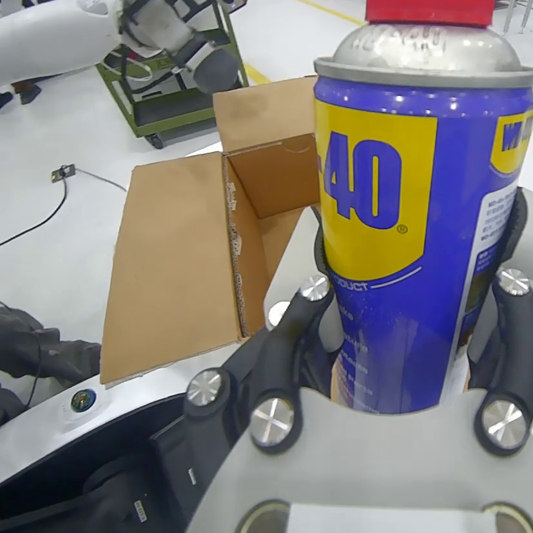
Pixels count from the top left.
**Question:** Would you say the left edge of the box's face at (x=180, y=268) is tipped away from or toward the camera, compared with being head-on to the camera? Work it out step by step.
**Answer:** Normal (right, down, forward): [-0.27, -0.53, -0.80]
Result: away from the camera

